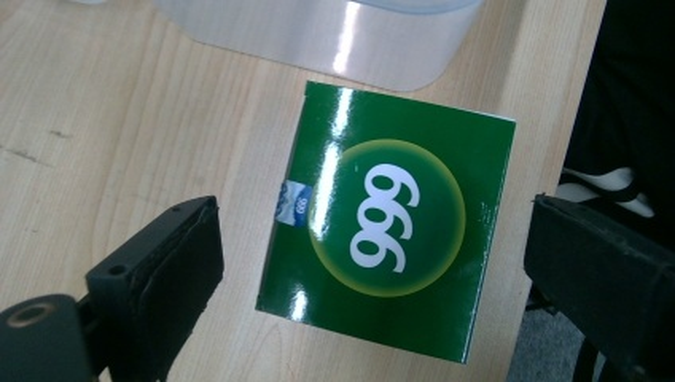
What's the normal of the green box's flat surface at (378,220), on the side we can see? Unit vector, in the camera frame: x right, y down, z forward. (-0.08, -0.06, -1.00)
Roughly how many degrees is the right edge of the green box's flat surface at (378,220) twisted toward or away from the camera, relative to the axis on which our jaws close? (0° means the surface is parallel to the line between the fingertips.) 5 deg toward the camera.
